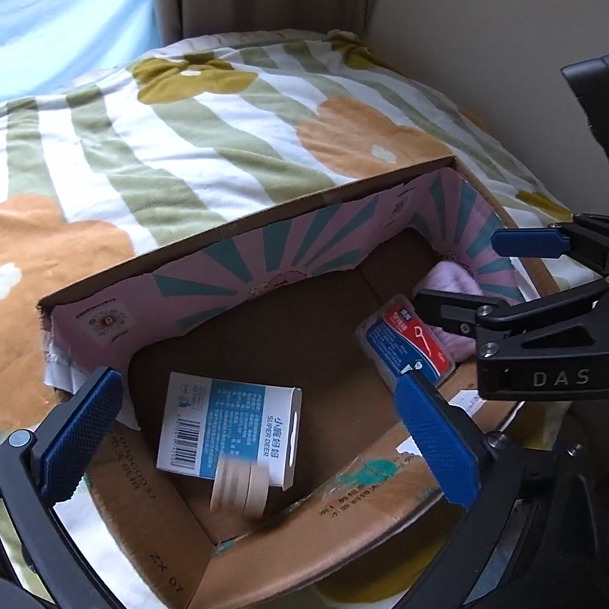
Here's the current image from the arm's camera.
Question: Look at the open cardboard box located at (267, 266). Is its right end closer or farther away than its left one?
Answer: farther away

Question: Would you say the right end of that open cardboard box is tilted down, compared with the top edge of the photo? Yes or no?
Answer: no

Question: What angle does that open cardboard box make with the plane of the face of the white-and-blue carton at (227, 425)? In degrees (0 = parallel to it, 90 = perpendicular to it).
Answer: 4°

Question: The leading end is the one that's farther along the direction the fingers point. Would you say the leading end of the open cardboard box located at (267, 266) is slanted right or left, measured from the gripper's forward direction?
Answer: right

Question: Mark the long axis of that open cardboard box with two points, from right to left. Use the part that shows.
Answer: (499, 186) and (36, 350)

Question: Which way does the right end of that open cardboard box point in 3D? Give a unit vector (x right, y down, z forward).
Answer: (0.86, -0.36, 0.38)

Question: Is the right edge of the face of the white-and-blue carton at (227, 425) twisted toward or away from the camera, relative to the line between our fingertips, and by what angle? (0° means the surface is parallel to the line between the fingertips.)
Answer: 1° away

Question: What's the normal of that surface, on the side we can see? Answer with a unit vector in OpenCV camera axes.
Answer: (0.16, -0.36, -0.92)

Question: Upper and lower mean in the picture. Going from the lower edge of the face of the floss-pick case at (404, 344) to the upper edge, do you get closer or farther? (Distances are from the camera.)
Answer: farther

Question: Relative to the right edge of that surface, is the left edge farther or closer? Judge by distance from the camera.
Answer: closer

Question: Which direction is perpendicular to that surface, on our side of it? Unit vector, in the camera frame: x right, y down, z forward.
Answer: (0.11, -0.35, -0.93)

